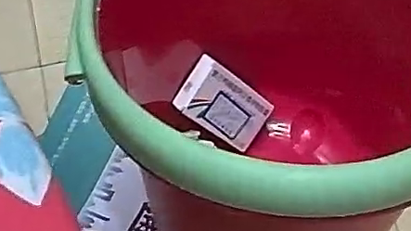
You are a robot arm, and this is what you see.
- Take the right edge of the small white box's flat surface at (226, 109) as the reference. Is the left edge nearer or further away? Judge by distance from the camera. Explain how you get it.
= Normal (right, down, forward): (0.51, 0.40, -0.76)
Result: nearer
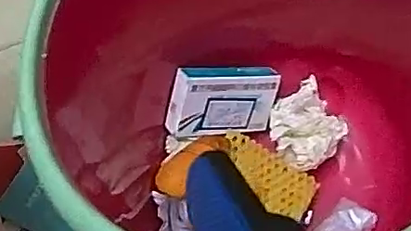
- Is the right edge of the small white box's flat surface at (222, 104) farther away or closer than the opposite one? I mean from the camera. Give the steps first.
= Normal (right, down, forward): (0.48, 0.43, -0.76)
Result: farther away
